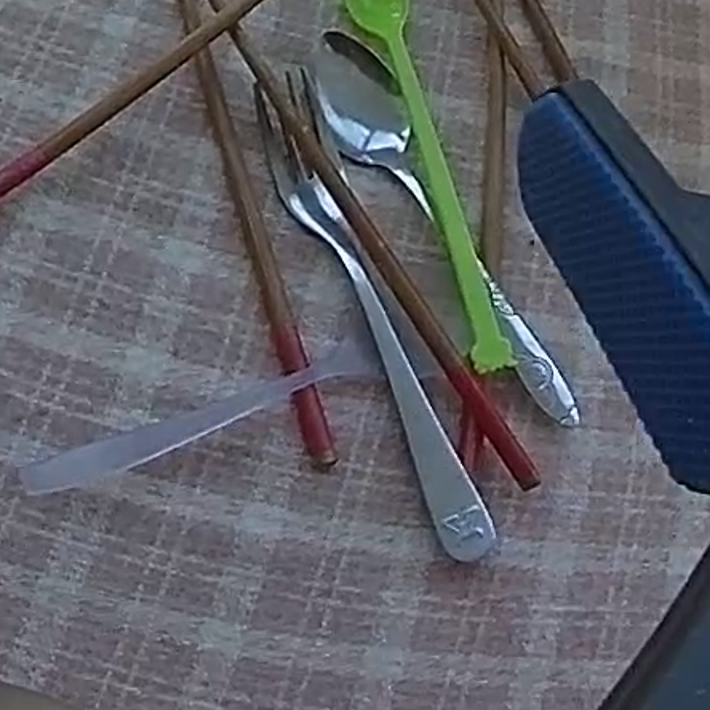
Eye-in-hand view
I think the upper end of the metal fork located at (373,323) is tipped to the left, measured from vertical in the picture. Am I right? Yes
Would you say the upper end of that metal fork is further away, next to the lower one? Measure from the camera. Yes
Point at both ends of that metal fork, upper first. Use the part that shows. (256,86) and (486,555)
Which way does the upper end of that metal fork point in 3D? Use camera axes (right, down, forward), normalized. (-0.42, -0.89, 0.17)
